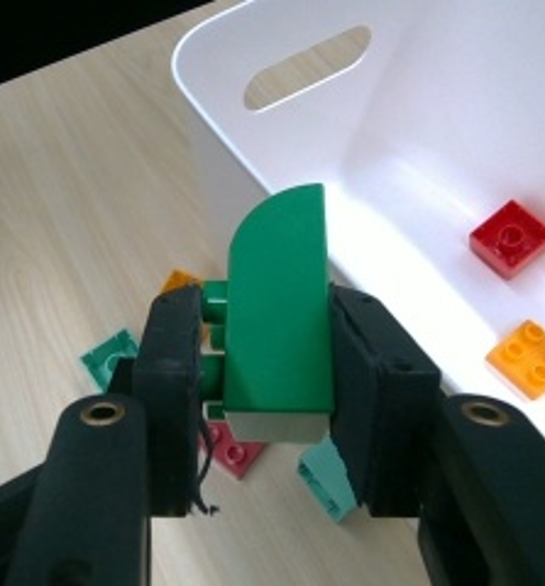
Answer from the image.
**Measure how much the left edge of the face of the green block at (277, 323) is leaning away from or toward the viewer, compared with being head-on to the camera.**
1 degree toward

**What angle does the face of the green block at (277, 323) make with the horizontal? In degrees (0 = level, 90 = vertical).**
5 degrees

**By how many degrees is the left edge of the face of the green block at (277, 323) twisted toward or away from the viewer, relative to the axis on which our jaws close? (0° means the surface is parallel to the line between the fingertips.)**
5 degrees away

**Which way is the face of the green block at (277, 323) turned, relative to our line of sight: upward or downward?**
Up

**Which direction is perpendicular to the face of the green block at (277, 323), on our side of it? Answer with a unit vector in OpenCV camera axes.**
x=0.01, y=-0.45, z=-0.89

